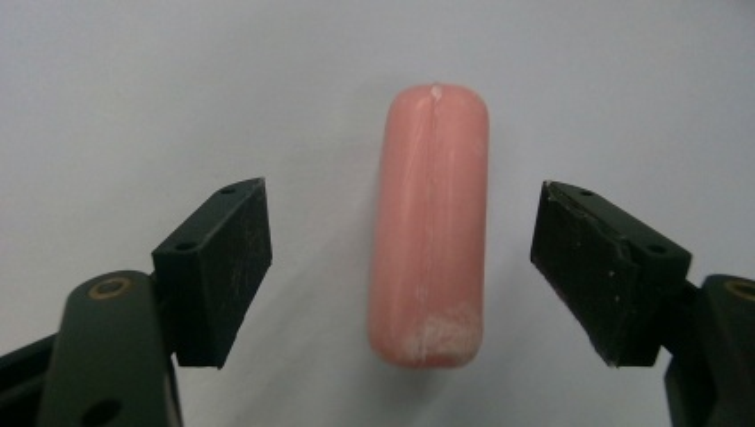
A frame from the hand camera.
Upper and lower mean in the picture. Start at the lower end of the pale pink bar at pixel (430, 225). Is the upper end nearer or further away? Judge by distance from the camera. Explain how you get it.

Ends: upper (436, 84); lower (423, 368)
Axis, lower to upper (right, down, forward): (0.07, -0.97, 0.22)
Result: Further away

